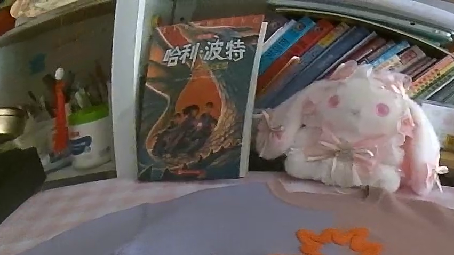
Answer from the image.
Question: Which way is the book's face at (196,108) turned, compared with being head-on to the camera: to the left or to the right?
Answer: left

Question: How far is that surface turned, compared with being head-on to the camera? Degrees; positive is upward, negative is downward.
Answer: 5

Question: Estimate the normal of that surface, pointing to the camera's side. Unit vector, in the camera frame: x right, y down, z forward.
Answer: [-0.37, -0.04, -0.93]

